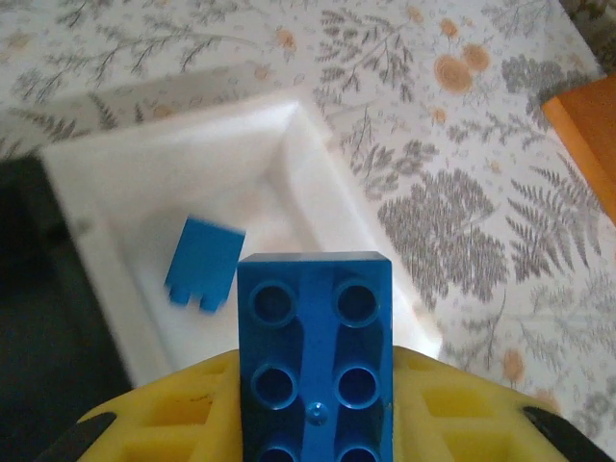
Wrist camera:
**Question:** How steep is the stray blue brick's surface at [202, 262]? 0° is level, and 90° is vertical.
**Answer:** 4 degrees

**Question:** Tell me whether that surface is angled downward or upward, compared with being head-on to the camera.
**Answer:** up

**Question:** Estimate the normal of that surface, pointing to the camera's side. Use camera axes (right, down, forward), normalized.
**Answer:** x=0.35, y=-0.33, z=-0.88

